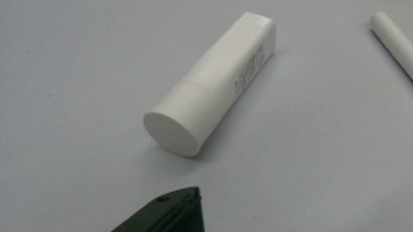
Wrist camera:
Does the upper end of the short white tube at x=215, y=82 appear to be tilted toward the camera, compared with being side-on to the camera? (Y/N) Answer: N
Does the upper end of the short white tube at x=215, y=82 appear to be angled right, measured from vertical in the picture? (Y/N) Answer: Y
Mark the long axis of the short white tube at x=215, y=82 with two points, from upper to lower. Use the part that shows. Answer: x=269, y=18 and x=163, y=146
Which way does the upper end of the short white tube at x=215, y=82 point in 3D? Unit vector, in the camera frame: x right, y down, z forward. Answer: (0.50, -0.66, 0.56)
